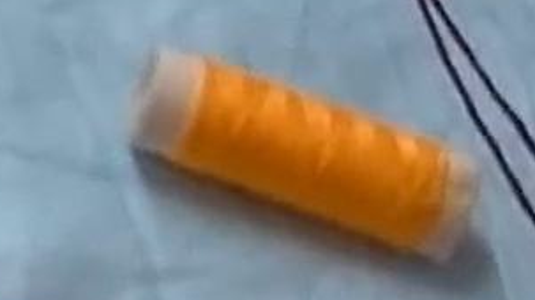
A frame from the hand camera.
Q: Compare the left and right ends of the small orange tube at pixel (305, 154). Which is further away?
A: Right.
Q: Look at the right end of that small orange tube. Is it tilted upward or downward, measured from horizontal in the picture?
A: Down.
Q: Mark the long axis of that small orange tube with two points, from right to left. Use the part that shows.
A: (470, 220) and (139, 91)
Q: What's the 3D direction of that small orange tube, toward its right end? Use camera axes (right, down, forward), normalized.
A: x=0.91, y=0.35, z=0.22
